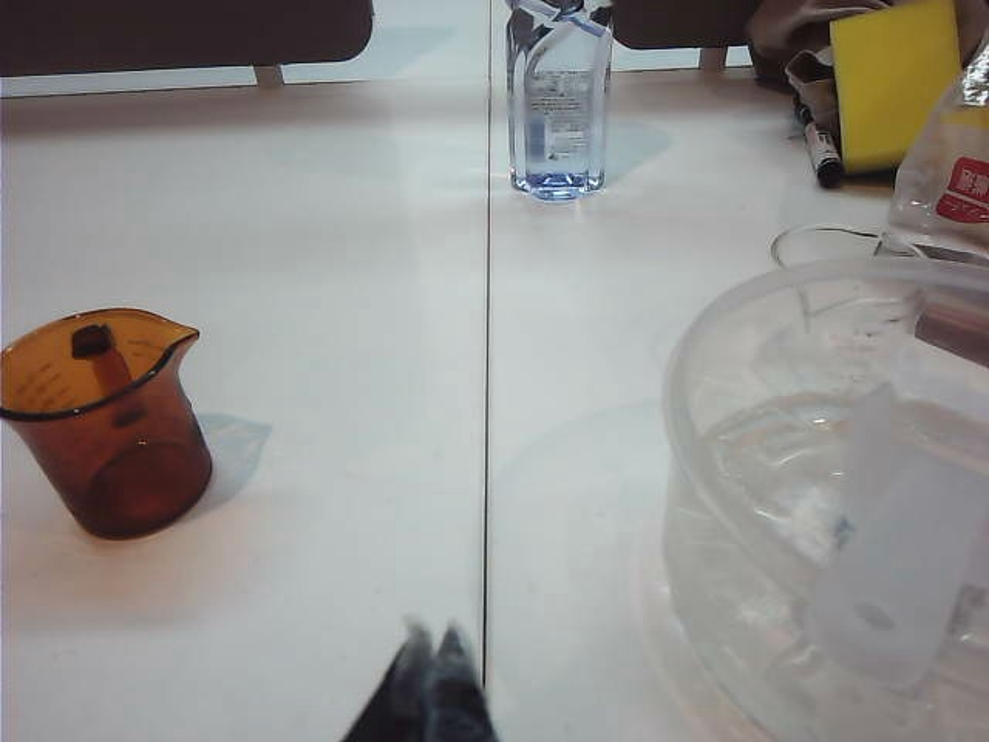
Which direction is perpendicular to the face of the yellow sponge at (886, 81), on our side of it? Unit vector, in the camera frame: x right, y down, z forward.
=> [-0.46, -0.14, -0.87]
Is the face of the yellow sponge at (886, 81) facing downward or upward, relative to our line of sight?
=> Upward.
